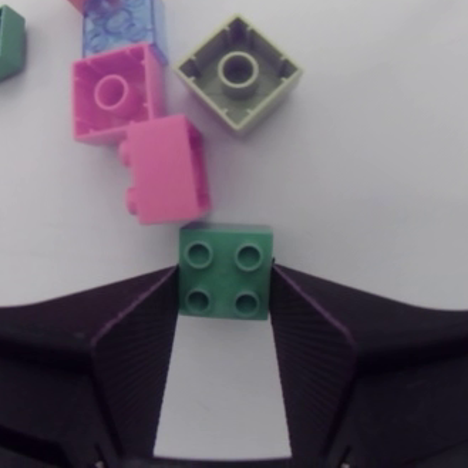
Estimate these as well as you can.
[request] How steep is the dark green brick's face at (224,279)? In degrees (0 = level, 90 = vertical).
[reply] 4°.
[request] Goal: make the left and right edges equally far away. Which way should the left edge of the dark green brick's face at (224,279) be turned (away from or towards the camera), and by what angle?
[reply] Turn it towards the camera by 4°.
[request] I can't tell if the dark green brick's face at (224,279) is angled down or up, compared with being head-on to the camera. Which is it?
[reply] Down.
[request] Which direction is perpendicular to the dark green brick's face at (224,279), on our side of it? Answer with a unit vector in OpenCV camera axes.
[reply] [-0.05, 0.07, -1.00]
